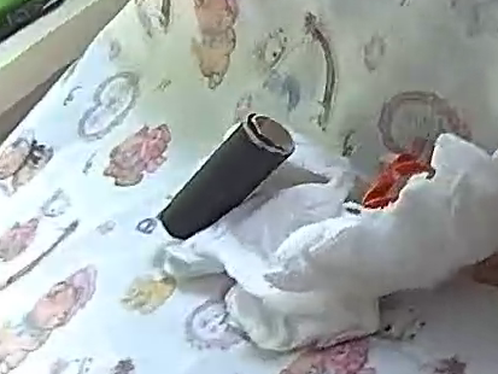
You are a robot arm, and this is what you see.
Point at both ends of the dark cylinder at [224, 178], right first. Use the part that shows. [283, 124] and [168, 234]
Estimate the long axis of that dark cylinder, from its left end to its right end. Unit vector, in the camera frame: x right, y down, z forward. x=0.59, y=-0.54, z=-0.60
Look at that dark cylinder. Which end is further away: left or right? Left
